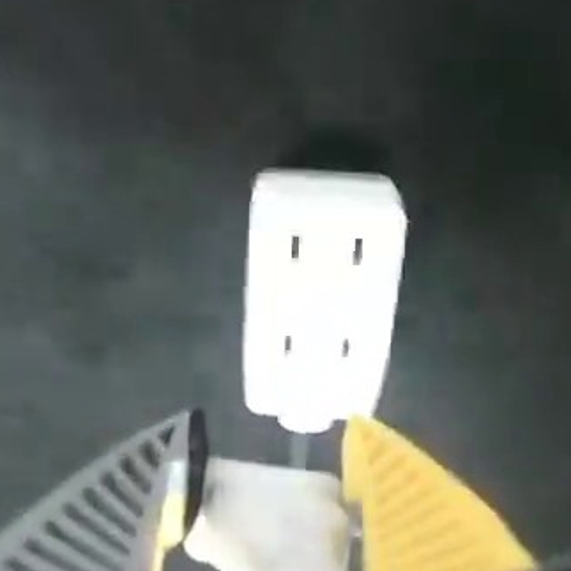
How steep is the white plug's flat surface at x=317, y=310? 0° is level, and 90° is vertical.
2 deg
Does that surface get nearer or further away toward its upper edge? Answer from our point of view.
nearer
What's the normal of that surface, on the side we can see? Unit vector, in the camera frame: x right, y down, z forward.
(-0.02, 0.38, -0.93)
